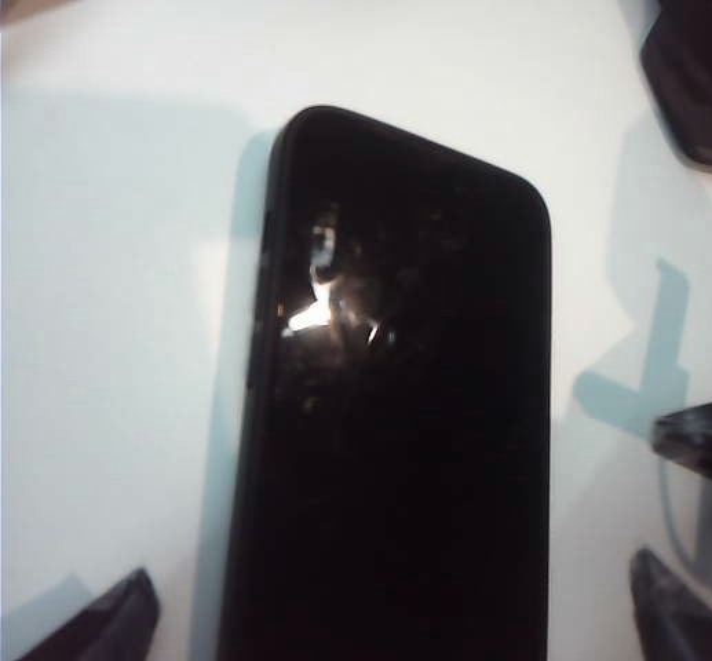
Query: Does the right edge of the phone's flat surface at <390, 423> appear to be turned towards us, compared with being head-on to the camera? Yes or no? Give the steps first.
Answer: Normal (right, down, forward): x=0.47, y=-0.13, z=-0.87
Result: No
